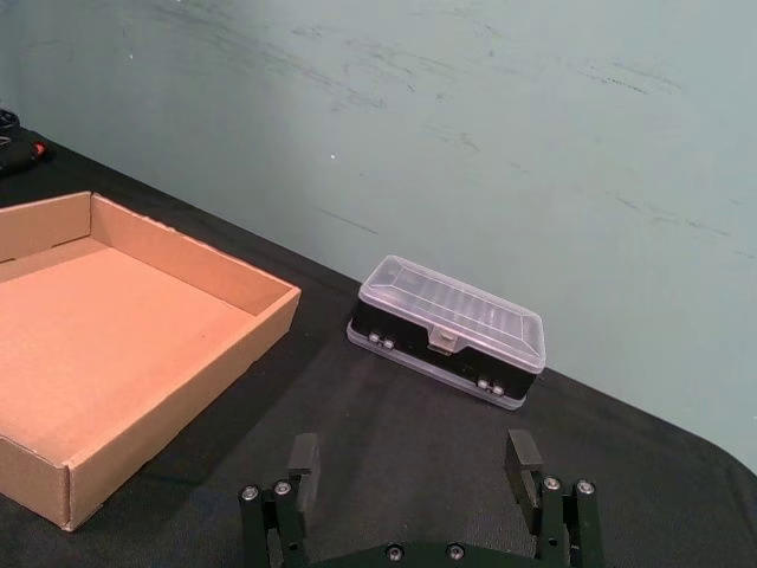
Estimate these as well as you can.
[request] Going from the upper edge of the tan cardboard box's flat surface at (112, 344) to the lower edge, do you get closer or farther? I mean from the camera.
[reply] closer
